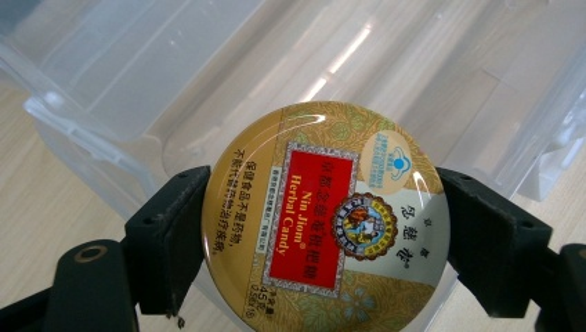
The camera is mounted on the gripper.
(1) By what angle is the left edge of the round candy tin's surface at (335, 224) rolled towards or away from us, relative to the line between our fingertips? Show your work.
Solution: Normal (right, down, forward): x=-0.03, y=-0.13, z=-0.99
Line between the fingertips: x=1.00, y=0.00, z=0.00
Result: away by 2 deg
